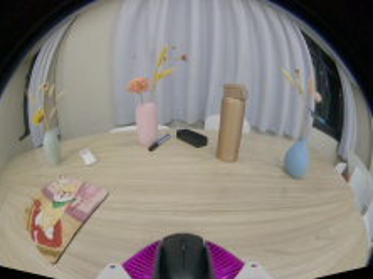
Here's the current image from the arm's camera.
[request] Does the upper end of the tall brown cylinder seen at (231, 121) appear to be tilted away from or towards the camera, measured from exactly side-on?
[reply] Towards.
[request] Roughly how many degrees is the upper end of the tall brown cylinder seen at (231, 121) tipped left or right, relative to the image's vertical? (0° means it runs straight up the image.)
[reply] Right by 7 deg.
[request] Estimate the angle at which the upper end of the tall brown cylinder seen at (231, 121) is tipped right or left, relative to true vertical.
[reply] Left by 1 deg.
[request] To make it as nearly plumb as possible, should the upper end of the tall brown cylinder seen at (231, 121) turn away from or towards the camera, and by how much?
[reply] Turn it towards the camera by 1 deg.
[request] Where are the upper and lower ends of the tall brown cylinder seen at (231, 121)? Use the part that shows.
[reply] (235, 83) and (225, 161)
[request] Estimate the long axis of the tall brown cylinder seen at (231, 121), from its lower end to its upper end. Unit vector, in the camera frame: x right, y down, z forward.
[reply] x=0.02, y=-0.95, z=-0.32
